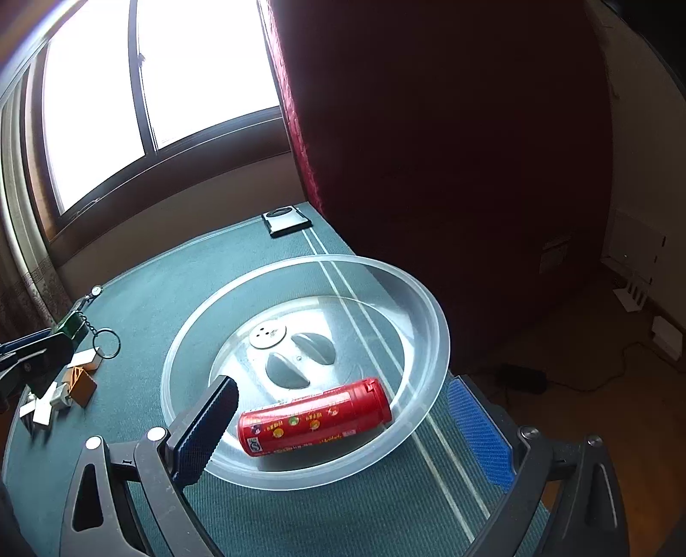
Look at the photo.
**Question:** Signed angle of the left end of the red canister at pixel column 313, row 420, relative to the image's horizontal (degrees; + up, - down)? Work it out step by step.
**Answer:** Ends: left column 239, row 439; right column 386, row 396
Result: -17

